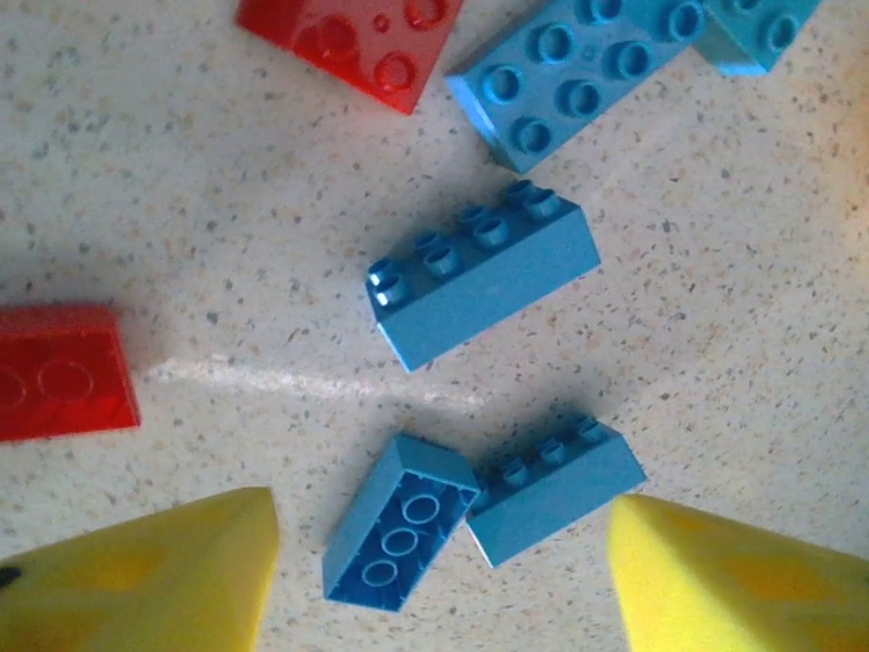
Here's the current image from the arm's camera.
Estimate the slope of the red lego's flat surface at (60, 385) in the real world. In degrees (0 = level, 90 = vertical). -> 8 degrees
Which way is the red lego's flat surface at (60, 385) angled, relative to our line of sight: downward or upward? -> downward
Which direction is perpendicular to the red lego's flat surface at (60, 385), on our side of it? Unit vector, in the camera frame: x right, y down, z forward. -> [0.29, 0.28, -0.91]
